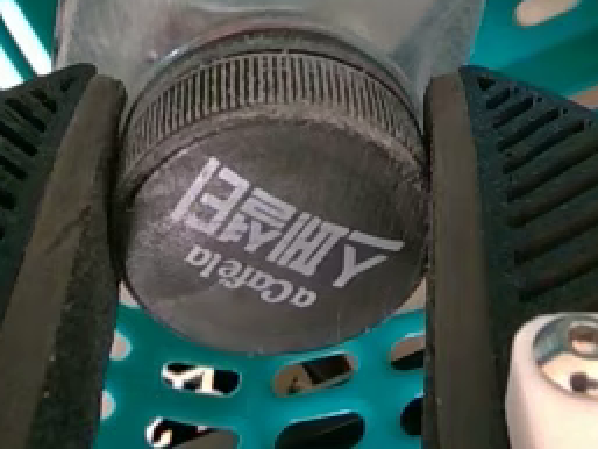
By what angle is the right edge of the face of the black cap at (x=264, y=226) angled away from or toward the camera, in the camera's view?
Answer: away from the camera by 1 degree
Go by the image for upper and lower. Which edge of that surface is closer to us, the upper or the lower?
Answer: the upper edge
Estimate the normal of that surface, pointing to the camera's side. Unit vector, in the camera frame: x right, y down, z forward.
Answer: (0.05, 0.60, -0.80)
